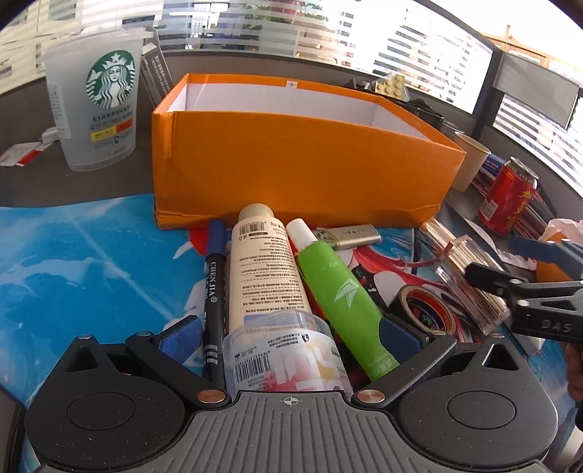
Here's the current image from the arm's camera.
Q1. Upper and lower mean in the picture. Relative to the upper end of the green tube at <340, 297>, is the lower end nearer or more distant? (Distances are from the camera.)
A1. Nearer

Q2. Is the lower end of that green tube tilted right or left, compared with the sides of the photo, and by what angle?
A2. Right by 32 degrees

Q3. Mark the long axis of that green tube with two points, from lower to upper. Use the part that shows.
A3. <386, 373> and <292, 221>

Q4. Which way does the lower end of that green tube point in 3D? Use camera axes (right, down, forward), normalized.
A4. (0.46, 0.75, -0.49)

